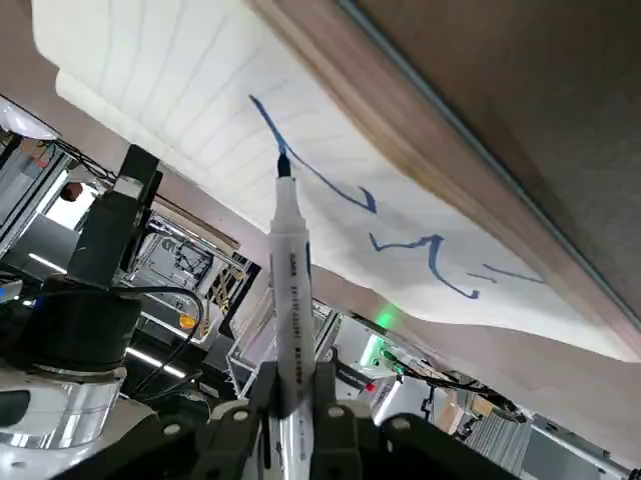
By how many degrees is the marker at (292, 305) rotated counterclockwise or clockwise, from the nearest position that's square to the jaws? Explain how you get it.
Ends: lower (302, 479); upper (283, 152)
Axis, upper to lower (right, down, forward): (0.04, 0.99, 0.12)
Fingers: (0.01, -0.11, 0.99)
Result: counterclockwise by 2 deg
